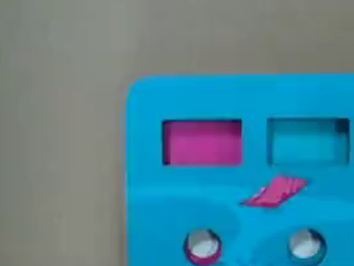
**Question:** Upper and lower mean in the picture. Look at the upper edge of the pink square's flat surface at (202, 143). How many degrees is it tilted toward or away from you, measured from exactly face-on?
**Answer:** Away by 6°

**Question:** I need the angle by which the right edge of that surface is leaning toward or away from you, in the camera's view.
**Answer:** Toward by 7°

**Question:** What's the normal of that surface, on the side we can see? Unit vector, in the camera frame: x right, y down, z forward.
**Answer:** [-0.17, -0.12, -0.98]

